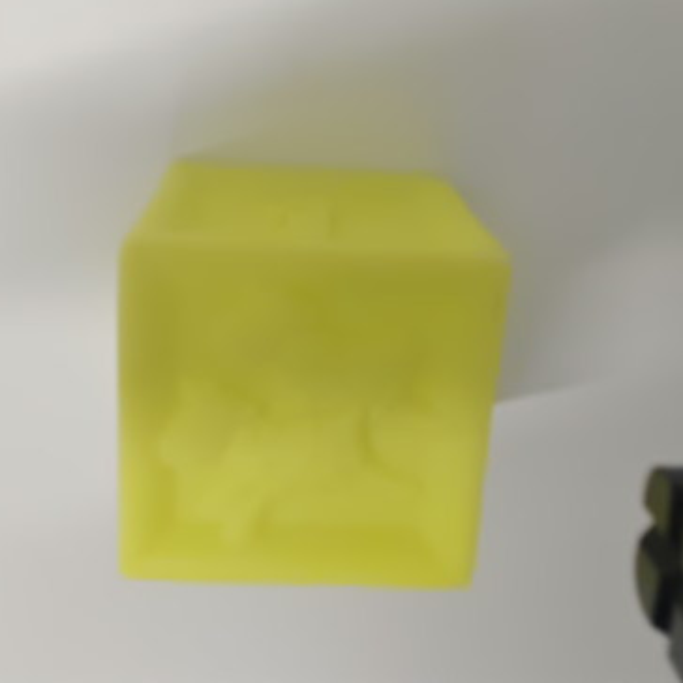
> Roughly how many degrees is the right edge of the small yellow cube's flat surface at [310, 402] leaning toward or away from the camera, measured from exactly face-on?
Away from the camera by 4°.
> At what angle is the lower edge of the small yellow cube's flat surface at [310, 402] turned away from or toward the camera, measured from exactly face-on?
Away from the camera by 23°.
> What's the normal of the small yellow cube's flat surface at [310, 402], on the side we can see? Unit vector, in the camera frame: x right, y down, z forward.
(0.10, 0.33, -0.94)
